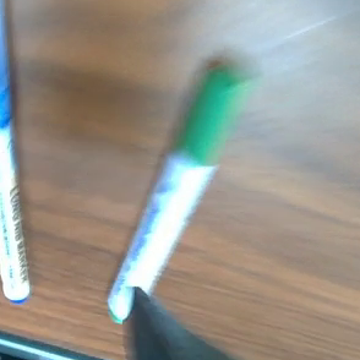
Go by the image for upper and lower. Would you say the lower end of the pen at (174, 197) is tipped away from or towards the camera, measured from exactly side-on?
Away from the camera.
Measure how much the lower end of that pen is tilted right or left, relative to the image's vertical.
24 degrees left.
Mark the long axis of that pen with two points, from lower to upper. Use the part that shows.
(117, 321) and (234, 65)
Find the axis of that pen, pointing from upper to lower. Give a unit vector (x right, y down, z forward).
x=-0.34, y=0.78, z=0.53
